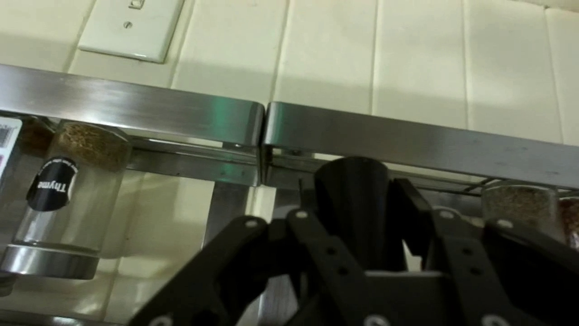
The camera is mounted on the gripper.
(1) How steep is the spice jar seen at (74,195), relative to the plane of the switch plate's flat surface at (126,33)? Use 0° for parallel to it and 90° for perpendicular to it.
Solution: 4°
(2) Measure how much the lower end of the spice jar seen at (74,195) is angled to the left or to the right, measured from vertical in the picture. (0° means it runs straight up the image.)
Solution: left by 19°
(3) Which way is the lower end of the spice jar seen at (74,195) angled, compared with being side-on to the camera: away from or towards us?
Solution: towards
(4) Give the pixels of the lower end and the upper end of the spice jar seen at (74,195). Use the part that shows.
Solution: (46,276) and (98,122)
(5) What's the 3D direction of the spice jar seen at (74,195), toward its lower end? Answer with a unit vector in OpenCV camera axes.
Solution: [-0.09, 0.93, -0.37]
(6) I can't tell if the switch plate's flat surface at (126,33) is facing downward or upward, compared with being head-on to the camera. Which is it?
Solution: up
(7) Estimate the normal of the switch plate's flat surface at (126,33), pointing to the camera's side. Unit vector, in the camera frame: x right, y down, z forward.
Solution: [0.05, -0.30, -0.95]
